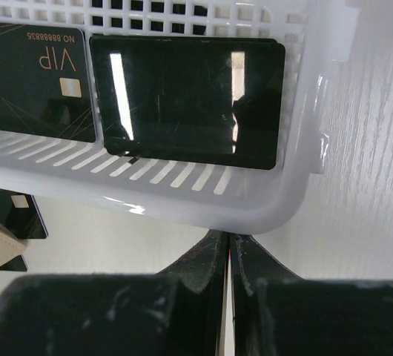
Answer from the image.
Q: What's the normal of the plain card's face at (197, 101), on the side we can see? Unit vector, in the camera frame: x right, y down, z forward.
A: [-0.31, 0.36, -0.88]
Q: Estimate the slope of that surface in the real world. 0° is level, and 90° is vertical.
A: 1 degree.
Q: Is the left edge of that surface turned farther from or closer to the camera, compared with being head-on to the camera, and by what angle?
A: Farther by 18 degrees.
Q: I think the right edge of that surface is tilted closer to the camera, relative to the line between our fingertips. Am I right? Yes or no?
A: Yes.
